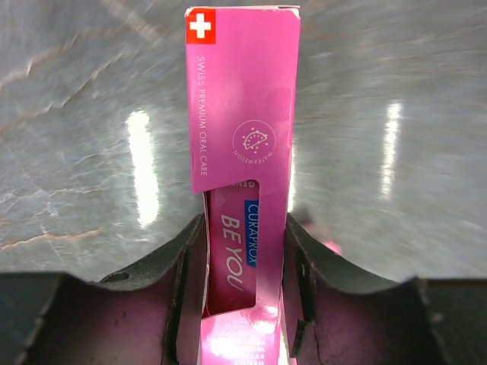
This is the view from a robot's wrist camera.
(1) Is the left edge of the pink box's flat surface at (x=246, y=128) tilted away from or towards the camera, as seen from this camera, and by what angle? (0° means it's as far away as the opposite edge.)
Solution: 3 degrees away
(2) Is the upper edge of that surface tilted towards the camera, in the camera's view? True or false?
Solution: true
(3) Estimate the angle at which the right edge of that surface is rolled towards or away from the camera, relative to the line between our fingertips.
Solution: 3 degrees towards
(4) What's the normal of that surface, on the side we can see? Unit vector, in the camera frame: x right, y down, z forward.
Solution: [-0.06, 0.36, -0.93]
